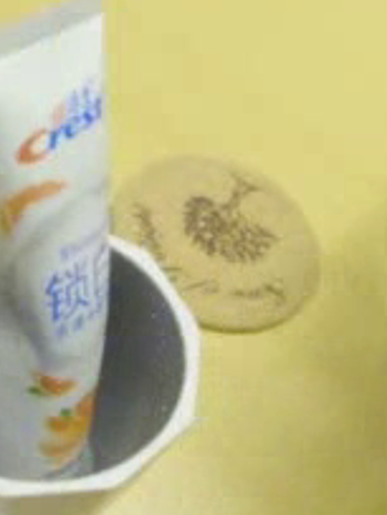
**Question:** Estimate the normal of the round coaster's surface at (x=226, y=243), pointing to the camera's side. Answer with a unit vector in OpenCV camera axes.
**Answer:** (0.28, -0.57, -0.77)

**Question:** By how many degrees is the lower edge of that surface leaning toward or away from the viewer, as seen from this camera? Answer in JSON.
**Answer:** {"direction": "toward", "degrees": 38}

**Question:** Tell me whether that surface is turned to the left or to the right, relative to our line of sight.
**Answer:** right

